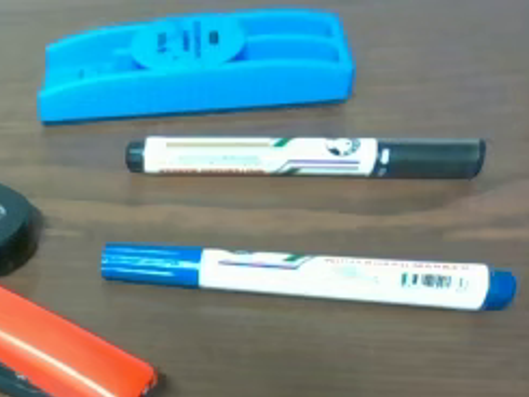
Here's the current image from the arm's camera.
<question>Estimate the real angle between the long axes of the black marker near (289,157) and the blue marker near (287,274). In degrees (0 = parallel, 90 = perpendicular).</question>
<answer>2°</answer>
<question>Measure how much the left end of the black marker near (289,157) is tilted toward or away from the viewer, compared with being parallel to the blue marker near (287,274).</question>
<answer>2° toward</answer>
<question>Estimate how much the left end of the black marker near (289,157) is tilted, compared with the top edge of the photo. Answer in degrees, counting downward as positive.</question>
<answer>-1</answer>
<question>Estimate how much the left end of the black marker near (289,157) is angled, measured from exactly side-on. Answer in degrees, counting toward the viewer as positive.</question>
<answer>5</answer>
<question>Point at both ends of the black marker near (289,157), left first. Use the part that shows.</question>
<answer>(125,155) and (483,159)</answer>
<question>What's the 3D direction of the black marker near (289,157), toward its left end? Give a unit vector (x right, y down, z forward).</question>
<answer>(-1.00, -0.08, -0.05)</answer>
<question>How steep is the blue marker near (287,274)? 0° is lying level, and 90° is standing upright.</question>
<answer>1°</answer>
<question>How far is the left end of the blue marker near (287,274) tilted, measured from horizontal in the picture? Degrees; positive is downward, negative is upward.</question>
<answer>-4</answer>
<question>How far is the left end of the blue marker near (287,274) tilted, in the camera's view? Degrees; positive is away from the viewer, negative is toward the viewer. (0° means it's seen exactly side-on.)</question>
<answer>-4</answer>
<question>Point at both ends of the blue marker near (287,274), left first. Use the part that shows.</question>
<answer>(102,260) and (515,291)</answer>
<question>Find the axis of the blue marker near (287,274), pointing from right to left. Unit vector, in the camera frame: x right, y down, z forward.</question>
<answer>(-1.00, -0.09, -0.02)</answer>
